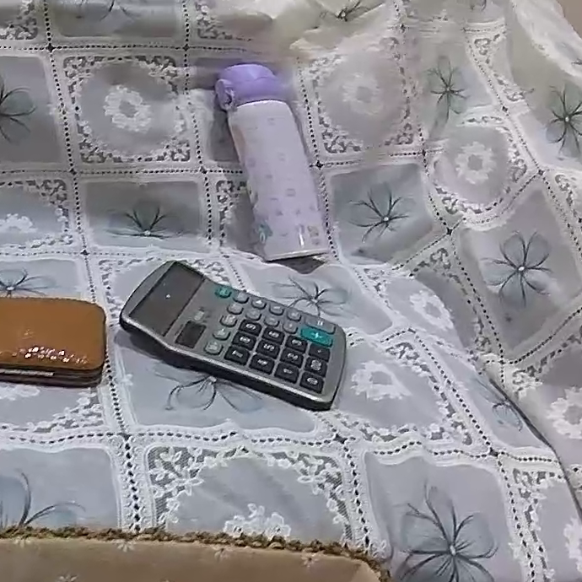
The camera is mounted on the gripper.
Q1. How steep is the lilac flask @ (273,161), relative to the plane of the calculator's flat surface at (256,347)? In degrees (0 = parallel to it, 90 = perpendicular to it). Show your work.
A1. Ends: upper (239,64); lower (300,260)
Axis, lower to upper (right, down, forward): x=-0.18, y=-0.98, z=-0.01
Other normal: x=0.27, y=-0.87, z=-0.42
Result: 54 deg.

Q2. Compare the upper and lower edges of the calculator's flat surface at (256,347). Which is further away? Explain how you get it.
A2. Normal (right, down, forward): x=0.27, y=-0.87, z=-0.42
Result: The upper edge.

